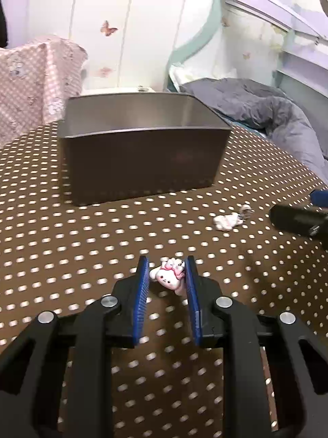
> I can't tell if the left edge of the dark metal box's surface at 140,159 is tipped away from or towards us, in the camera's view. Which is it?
Towards us
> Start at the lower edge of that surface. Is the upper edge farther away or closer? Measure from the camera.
Closer
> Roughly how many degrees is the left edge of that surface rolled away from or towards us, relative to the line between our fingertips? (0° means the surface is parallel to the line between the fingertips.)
17° towards us
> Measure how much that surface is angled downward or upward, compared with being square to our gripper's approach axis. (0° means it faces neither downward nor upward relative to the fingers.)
35° downward
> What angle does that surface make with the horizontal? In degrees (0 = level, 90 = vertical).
90°
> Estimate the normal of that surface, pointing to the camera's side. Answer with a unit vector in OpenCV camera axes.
[0.29, 0.76, -0.58]
